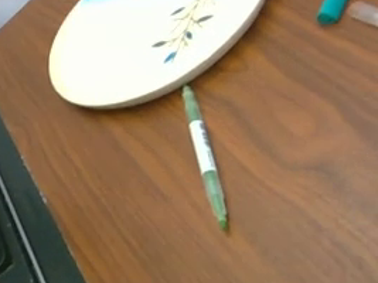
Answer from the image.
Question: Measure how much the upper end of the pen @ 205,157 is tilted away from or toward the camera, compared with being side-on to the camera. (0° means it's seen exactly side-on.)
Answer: 41 degrees away

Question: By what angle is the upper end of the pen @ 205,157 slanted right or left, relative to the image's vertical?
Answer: 15 degrees left

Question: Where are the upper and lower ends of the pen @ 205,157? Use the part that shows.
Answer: 185,86 and 224,230

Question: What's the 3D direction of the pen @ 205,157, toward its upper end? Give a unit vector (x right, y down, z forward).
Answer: [-0.18, -0.72, 0.67]

